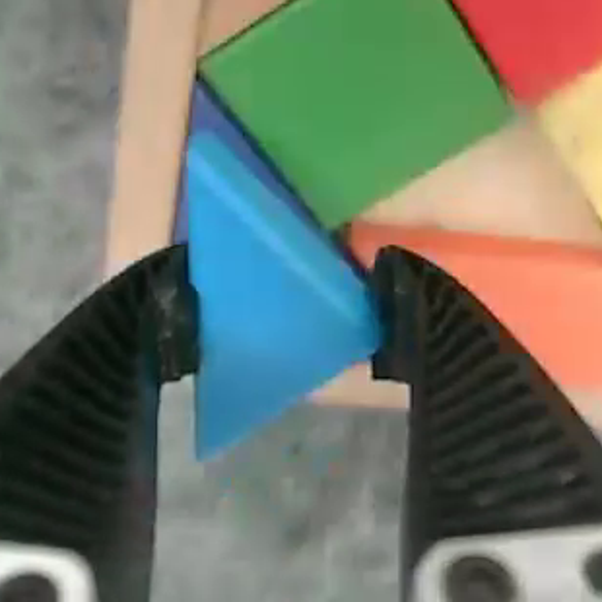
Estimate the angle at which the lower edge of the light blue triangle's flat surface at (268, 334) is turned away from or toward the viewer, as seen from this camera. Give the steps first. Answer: Normal (right, down, forward): (-0.04, 0.37, -0.93)
Result: 24° away from the viewer
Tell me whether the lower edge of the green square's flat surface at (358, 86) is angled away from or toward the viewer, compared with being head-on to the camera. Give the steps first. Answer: Normal (right, down, forward): (0.08, 0.60, -0.80)
Result: away from the viewer
